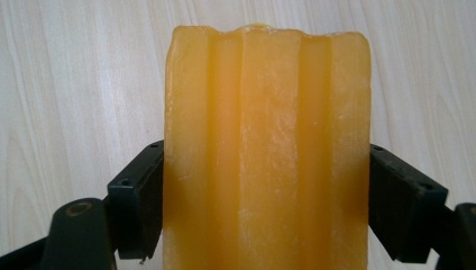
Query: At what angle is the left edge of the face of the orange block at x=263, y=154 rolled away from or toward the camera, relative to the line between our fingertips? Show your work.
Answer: Normal (right, down, forward): x=-0.01, y=0.00, z=-1.00
Line between the fingertips: x=1.00, y=0.01, z=0.01
Result: 1 degree away from the camera.
